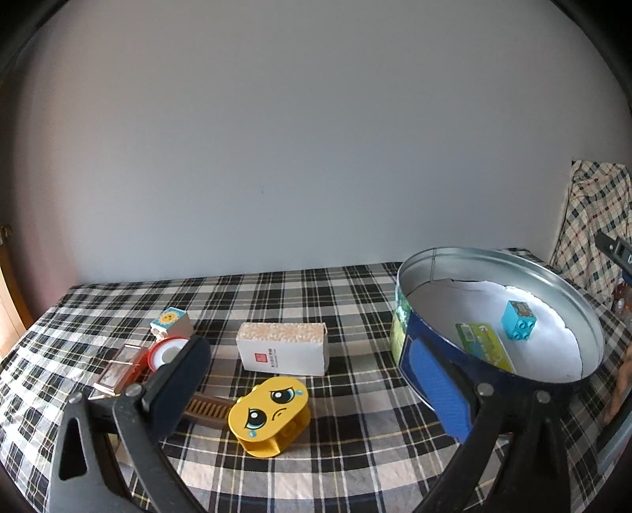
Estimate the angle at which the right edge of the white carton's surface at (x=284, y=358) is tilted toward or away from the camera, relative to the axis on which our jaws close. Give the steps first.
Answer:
Normal (right, down, forward): (-0.06, 0.29, -0.96)
Line between the fingertips: (1.00, 0.01, 0.04)
Result: 6° toward the camera
